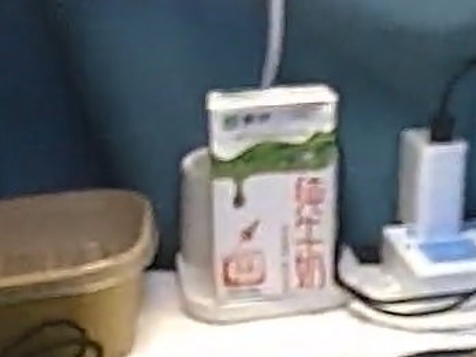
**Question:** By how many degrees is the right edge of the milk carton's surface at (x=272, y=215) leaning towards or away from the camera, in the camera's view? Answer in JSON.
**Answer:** {"direction": "away", "degrees": 5}

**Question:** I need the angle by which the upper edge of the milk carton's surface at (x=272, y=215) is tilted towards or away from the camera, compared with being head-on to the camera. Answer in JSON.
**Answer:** {"direction": "towards", "degrees": 18}

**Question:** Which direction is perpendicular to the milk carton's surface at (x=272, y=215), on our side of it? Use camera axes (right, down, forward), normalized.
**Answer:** [0.04, 0.26, -0.97]

